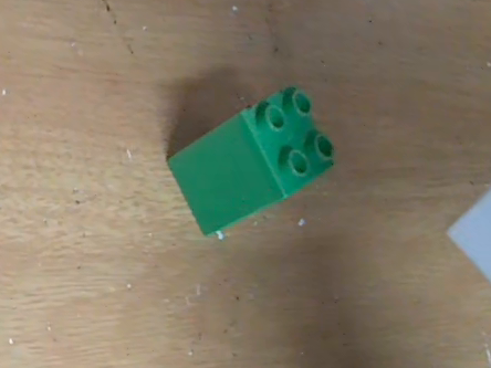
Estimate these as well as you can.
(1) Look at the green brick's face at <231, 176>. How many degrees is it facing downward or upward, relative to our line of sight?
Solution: 19 degrees down
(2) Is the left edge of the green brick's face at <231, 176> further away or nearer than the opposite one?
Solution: Further away
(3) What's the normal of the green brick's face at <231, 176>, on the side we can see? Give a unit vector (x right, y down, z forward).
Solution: x=-0.54, y=0.28, z=-0.80
